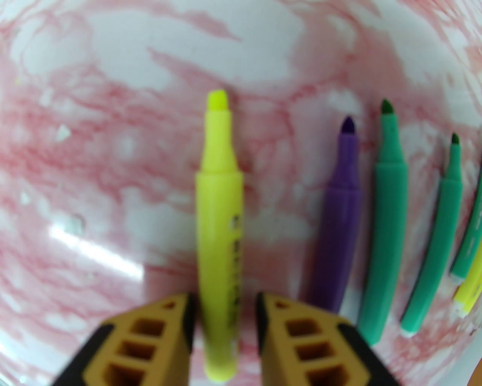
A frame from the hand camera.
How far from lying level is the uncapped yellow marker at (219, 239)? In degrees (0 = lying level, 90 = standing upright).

2 degrees.

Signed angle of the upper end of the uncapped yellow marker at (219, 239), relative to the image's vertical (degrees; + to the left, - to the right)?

1

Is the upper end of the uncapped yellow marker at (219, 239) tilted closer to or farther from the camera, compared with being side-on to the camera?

Closer to the camera.

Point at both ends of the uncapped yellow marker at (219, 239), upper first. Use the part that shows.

(218, 89) and (222, 382)

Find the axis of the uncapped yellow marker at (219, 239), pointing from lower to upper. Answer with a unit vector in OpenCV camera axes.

(0.00, -0.99, -0.12)

